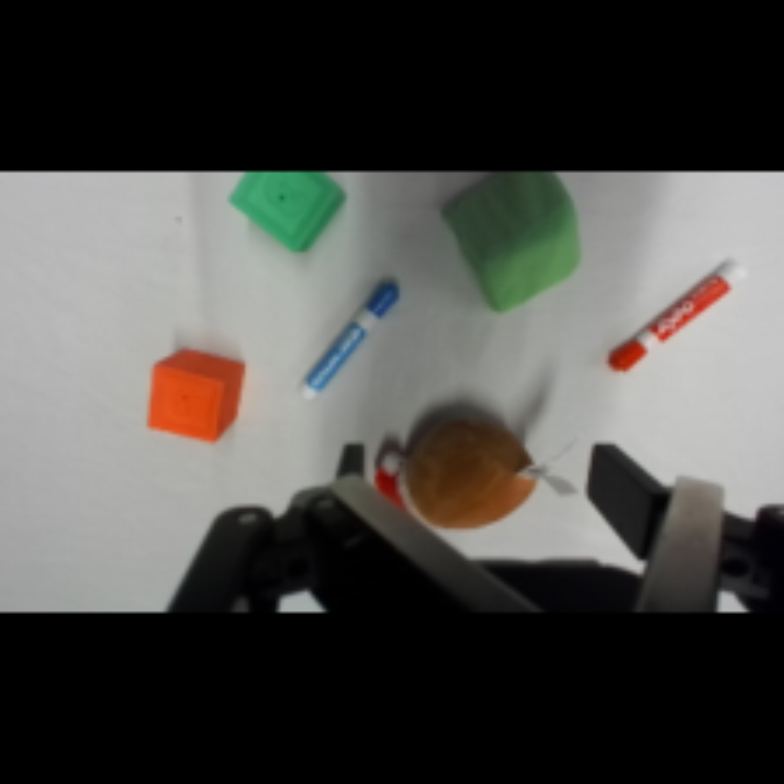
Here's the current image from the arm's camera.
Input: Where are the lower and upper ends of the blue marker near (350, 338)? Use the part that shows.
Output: (304, 392) and (396, 283)
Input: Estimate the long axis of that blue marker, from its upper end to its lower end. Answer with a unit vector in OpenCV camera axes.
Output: x=-0.66, y=0.73, z=0.19
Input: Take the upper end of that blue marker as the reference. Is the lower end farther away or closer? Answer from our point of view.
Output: Farther away.
